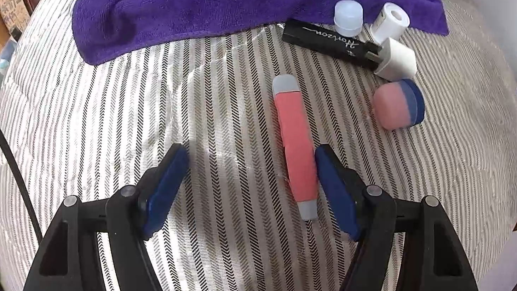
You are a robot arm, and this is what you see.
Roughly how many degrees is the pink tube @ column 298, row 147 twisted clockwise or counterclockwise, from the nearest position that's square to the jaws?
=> 10° counterclockwise
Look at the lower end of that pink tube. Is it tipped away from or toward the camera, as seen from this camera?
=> Toward the camera
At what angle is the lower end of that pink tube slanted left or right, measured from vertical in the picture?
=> 10° right
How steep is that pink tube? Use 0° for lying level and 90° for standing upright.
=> 2°
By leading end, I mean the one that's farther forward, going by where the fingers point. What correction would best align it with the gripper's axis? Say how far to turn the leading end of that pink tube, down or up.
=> Turn it 49° down
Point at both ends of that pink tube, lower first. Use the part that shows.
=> column 309, row 219 and column 283, row 74
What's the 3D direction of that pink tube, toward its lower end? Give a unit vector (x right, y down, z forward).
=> (0.14, 0.97, -0.19)
